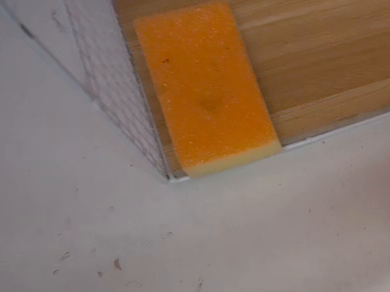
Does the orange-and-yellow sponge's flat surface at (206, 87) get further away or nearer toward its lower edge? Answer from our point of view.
Nearer

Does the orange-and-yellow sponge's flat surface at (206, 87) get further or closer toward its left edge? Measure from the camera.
Further

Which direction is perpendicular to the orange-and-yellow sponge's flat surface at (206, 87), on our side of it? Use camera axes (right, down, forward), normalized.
(-0.34, -0.51, -0.79)

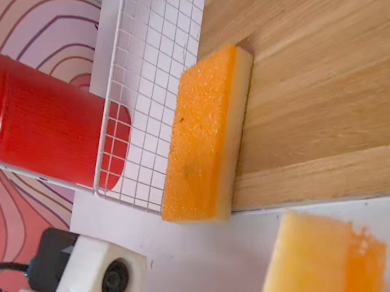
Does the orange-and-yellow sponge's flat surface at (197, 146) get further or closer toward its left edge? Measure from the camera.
Further

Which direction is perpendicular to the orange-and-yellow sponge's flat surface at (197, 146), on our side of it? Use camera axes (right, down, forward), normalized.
(-0.81, -0.28, -0.51)

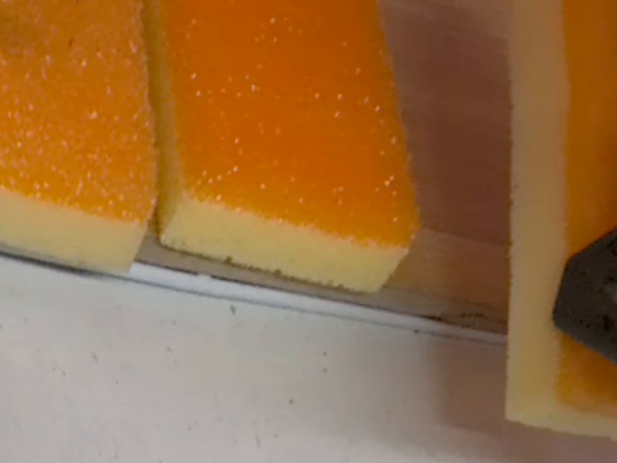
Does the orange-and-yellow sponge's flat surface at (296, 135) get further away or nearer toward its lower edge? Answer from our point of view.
Nearer

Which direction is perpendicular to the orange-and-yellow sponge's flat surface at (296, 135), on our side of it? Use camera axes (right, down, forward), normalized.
(0.54, -0.60, -0.59)

